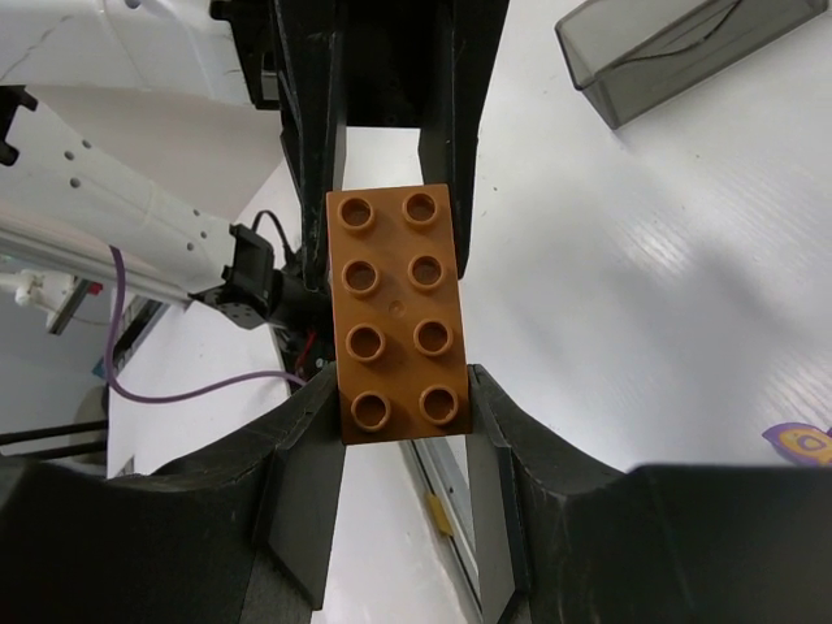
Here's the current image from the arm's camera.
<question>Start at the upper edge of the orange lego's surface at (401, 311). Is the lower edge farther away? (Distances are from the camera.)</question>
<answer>nope</answer>
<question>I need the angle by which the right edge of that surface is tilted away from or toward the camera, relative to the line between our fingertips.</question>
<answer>away by 3 degrees</answer>
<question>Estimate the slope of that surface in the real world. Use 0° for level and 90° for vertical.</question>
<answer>44 degrees</answer>
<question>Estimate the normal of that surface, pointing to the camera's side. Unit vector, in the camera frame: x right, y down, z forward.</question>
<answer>x=0.02, y=-0.16, z=-0.99</answer>
